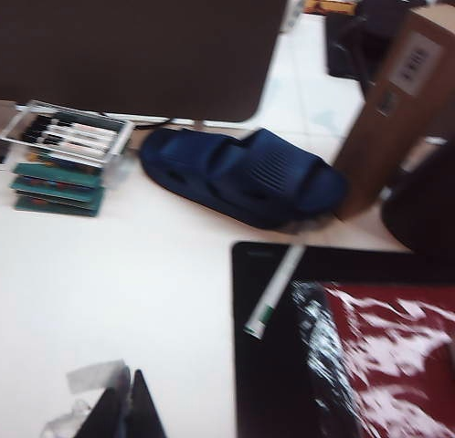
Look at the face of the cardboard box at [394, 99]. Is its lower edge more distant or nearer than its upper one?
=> more distant
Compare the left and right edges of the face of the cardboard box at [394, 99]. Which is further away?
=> left
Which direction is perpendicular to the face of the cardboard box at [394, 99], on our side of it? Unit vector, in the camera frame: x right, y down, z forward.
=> x=-0.80, y=0.36, z=-0.47
